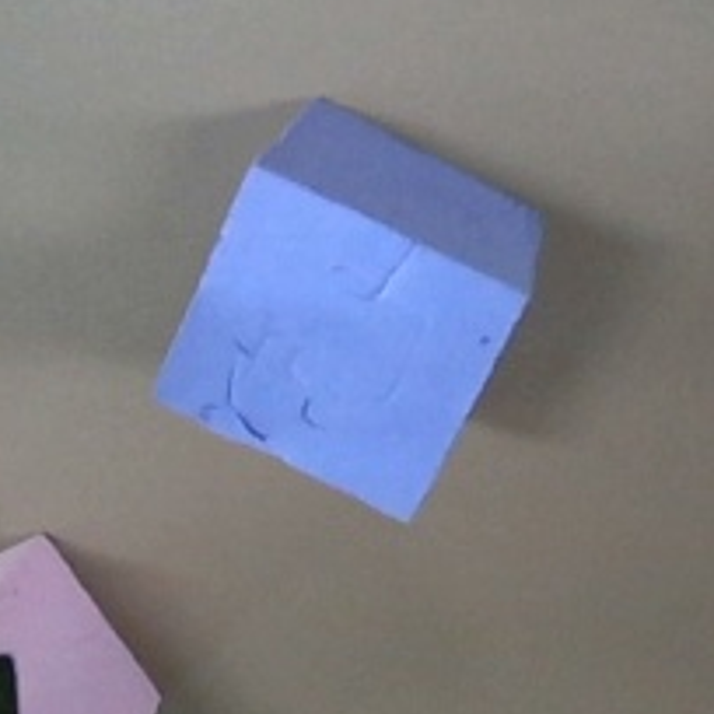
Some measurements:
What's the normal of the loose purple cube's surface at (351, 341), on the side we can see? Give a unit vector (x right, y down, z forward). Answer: x=-0.16, y=0.39, z=-0.91
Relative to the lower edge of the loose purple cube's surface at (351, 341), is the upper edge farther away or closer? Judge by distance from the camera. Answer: Closer.
